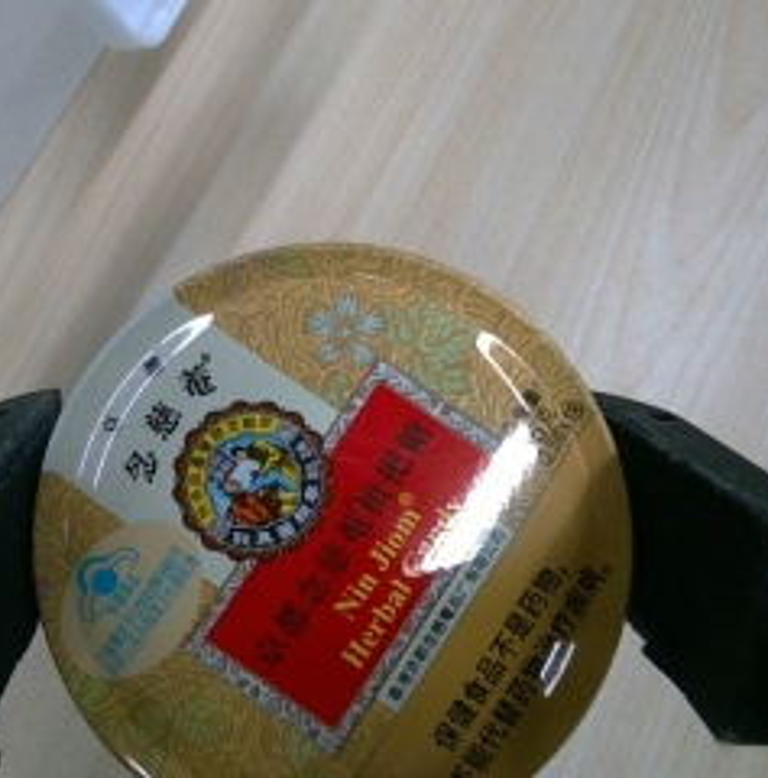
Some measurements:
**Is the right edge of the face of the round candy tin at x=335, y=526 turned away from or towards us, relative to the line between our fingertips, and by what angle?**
1° towards.

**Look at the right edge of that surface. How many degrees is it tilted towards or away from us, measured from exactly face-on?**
5° away.

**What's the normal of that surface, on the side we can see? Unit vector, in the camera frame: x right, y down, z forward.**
[0.16, -0.08, -0.98]

